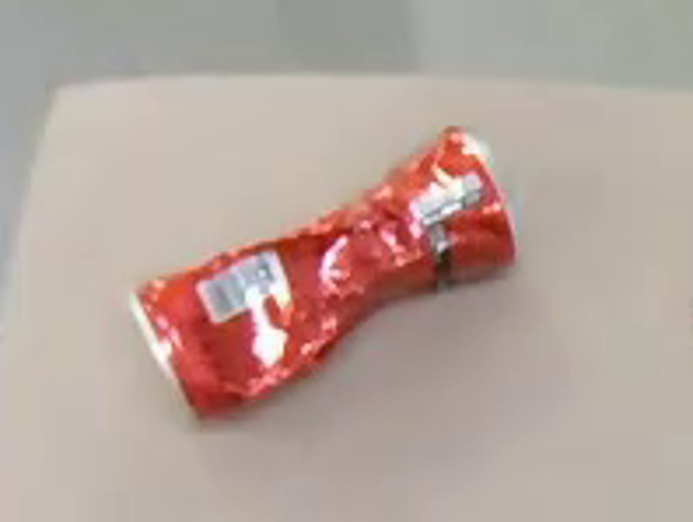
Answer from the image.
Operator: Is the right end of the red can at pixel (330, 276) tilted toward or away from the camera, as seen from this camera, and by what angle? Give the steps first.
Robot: Ends: right (501, 188); left (162, 371)
Axis, left to right (right, down, forward): (0.89, -0.46, 0.06)
Result: Away from the camera by 2°.
